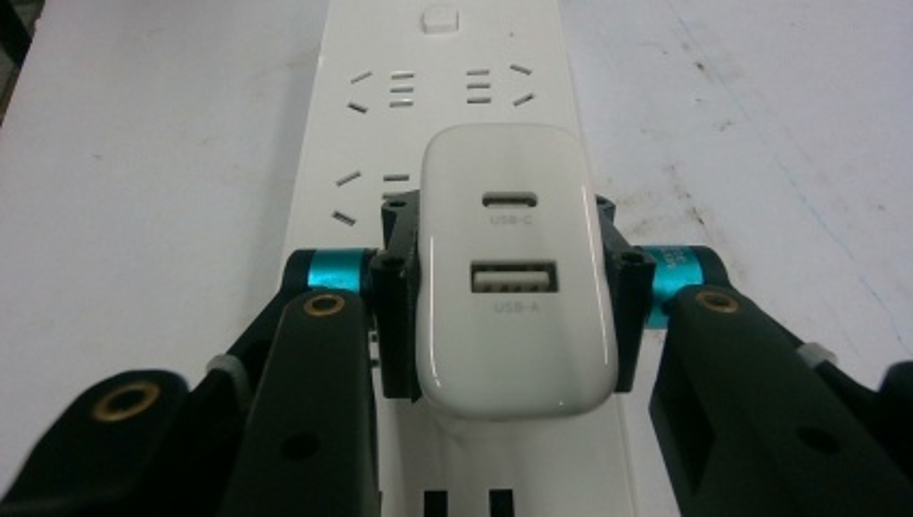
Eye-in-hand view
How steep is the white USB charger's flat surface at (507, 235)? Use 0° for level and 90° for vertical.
3°.
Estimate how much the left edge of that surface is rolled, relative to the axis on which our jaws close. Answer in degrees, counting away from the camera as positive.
3
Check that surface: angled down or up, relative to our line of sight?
Up.
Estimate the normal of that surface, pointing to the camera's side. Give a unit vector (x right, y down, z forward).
x=-0.04, y=-0.42, z=-0.91
